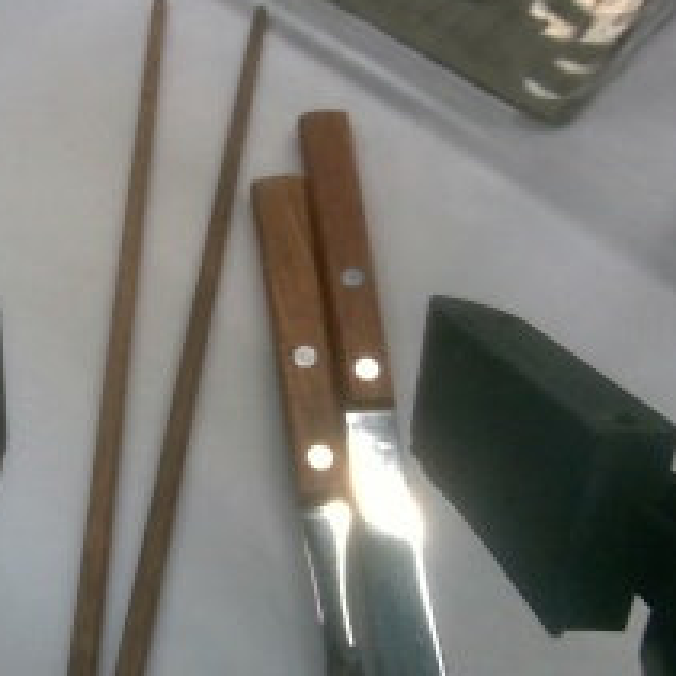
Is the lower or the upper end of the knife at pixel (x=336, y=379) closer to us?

lower

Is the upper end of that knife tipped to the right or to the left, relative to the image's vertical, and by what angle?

left by 9°

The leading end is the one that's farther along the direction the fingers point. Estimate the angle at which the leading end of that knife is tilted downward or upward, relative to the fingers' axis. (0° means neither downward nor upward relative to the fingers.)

up by 47°

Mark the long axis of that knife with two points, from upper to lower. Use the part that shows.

(x=292, y=117) and (x=383, y=674)

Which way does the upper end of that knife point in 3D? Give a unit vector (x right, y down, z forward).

[-0.15, -0.93, 0.34]

